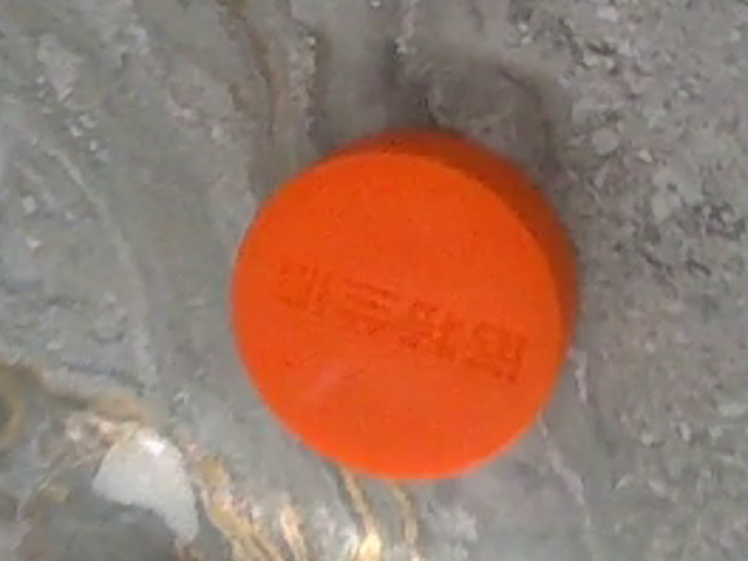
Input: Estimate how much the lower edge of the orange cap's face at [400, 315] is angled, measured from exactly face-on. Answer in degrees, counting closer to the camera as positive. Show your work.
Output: Normal (right, down, forward): (-0.27, 0.27, -0.92)
Result: -18
